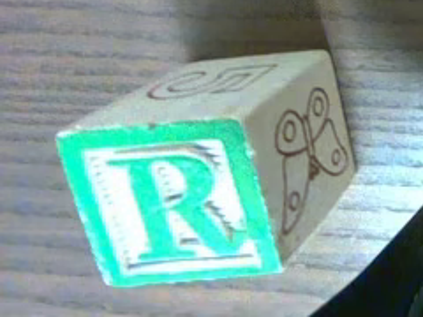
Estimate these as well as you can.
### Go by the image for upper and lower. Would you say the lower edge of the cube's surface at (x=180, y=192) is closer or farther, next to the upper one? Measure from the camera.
farther

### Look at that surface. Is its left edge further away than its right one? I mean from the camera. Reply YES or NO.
YES

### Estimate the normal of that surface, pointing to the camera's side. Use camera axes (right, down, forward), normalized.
(-0.49, 0.47, -0.74)

